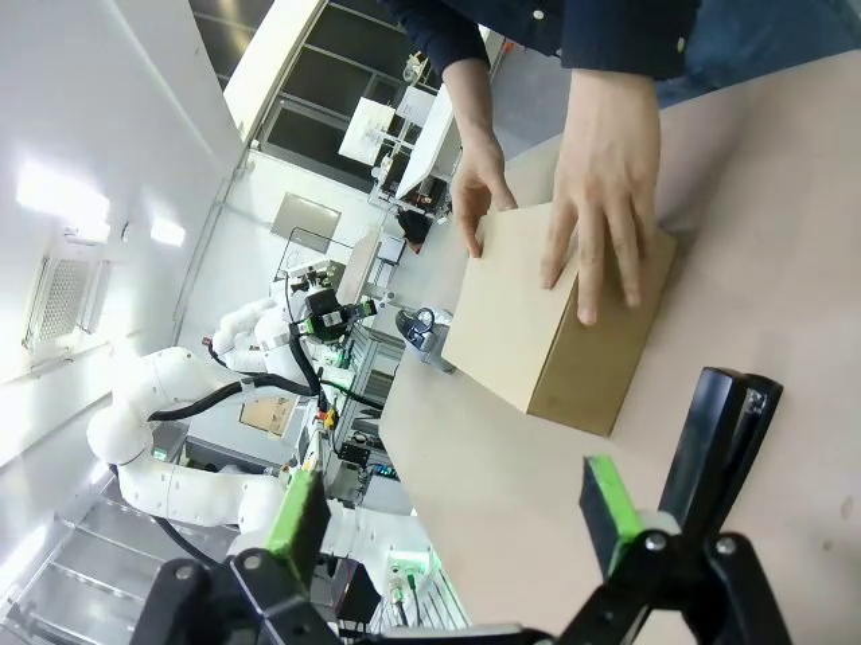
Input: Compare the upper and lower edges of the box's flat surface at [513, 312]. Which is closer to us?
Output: The lower edge.
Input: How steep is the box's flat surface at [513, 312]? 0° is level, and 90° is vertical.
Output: 1°.
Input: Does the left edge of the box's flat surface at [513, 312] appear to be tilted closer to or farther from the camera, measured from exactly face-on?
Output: Farther from the camera.
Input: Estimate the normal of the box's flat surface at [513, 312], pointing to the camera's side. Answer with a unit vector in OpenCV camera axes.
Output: [-0.91, -0.31, -0.28]
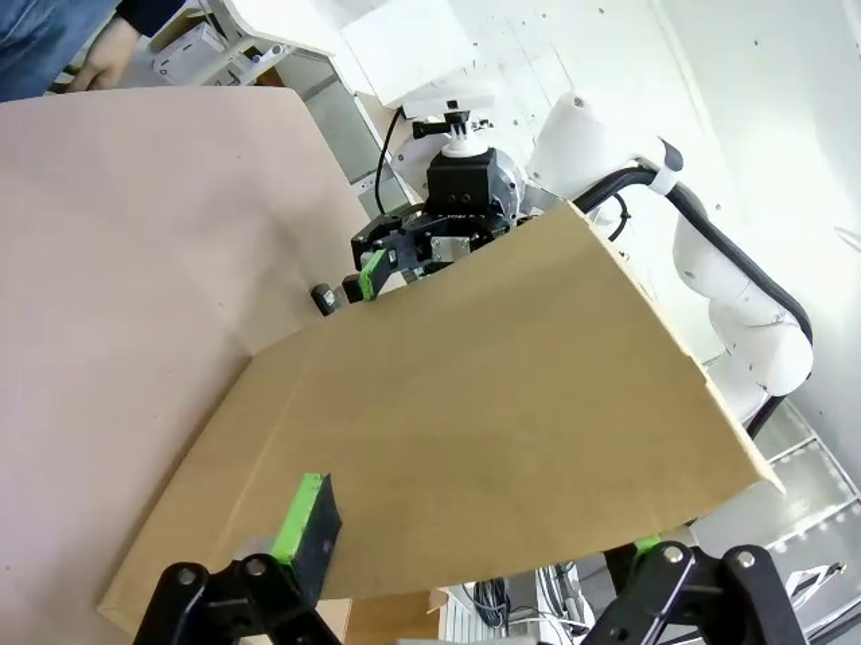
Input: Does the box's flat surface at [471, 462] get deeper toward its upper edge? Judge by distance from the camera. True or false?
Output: True.
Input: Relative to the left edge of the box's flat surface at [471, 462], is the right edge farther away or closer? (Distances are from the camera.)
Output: Closer.
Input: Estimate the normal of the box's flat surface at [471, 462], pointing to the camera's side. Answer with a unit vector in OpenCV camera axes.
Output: [-0.48, -0.81, -0.33]
